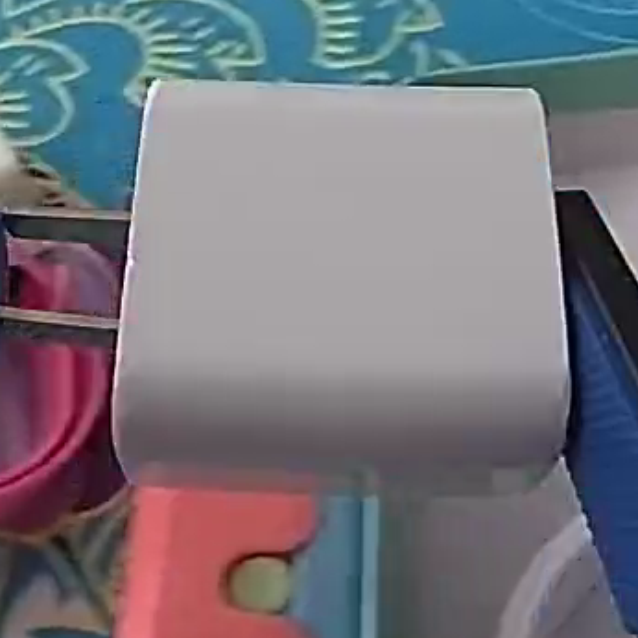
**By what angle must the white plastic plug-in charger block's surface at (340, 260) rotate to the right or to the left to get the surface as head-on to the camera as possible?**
Turn it left by 2 deg.

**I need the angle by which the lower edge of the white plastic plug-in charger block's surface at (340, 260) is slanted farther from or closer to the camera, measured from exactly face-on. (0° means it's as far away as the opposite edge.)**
Closer by 25 deg.

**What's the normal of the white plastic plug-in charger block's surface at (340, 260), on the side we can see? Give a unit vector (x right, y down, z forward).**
x=0.02, y=-0.38, z=-0.93

